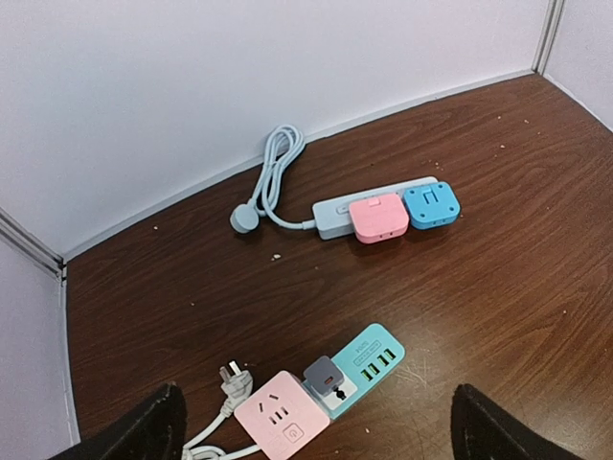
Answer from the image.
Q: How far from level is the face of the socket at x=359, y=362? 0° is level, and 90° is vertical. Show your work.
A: Normal (right, down, forward): (-0.14, -0.55, -0.82)
Up: (-0.15, -0.55, -0.82)
Result: 0°
